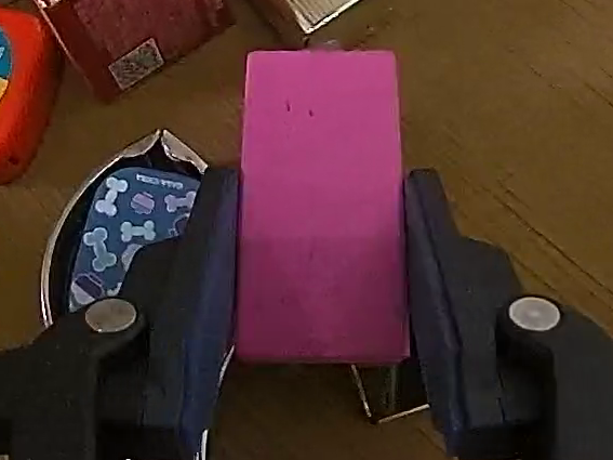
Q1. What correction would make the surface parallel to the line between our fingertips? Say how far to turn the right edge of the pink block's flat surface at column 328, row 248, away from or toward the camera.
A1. Turn it 1° toward the camera

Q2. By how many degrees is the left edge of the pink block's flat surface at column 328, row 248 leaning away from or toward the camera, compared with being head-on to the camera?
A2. 2° toward

